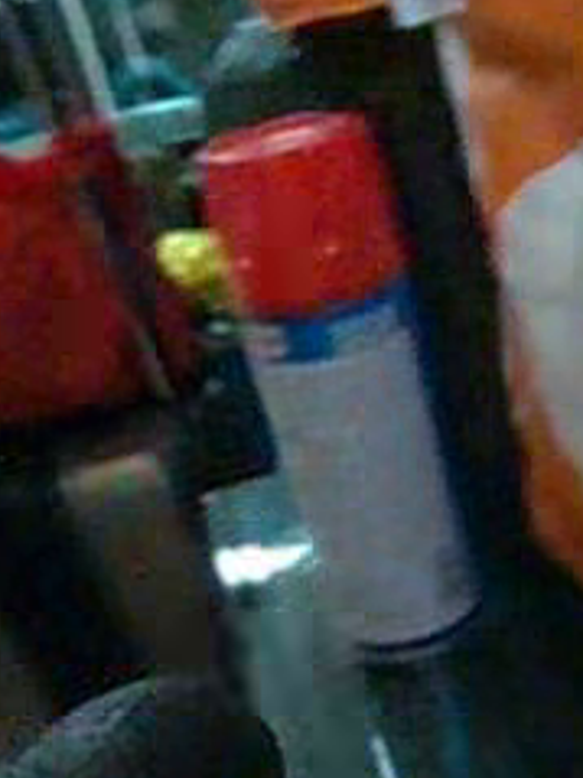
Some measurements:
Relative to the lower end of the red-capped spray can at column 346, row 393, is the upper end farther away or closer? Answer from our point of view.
closer
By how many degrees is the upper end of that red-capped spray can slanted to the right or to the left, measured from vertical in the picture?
15 deg left
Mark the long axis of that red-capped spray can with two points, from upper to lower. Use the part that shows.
column 273, row 119 and column 414, row 644
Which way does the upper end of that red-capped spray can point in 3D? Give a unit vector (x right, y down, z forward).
x=-0.25, y=-0.90, z=-0.36
